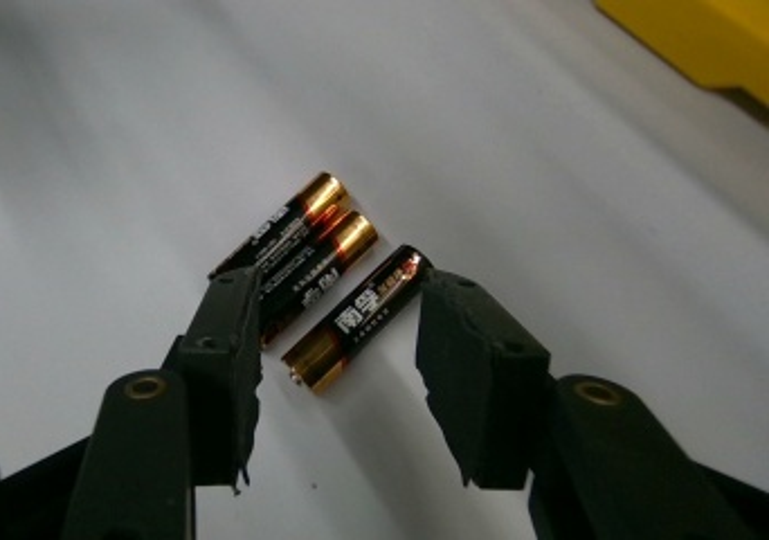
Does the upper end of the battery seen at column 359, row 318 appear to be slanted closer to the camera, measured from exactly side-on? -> No
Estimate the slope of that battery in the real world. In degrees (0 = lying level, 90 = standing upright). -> 1 deg
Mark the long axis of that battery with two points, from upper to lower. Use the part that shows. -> column 422, row 254 and column 295, row 381
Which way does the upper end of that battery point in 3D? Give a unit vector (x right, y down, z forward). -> x=0.67, y=-0.68, z=0.29
